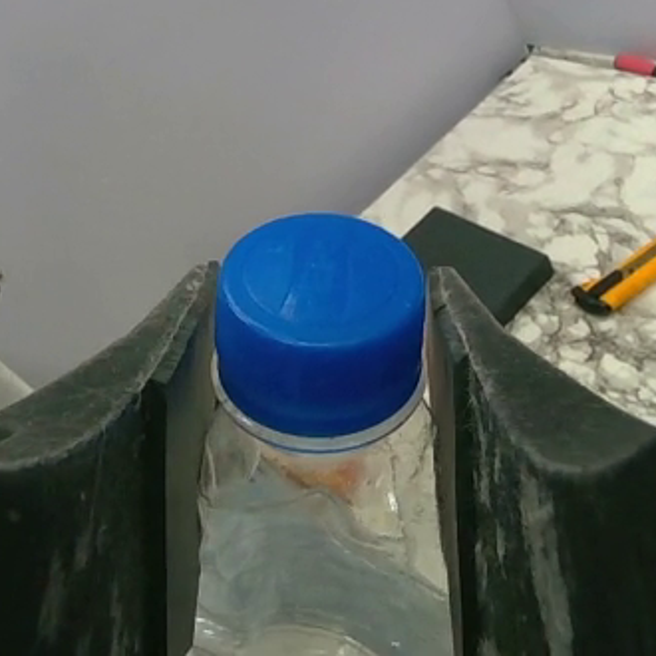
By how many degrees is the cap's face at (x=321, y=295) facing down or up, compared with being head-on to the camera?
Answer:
43° up.
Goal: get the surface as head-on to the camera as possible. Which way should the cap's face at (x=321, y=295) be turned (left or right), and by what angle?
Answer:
Turn it 3° right.
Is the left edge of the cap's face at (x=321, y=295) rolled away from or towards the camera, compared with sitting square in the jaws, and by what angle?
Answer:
1° towards the camera.
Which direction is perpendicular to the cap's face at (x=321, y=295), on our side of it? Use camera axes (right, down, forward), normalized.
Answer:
x=-0.03, y=-0.66, z=-0.75
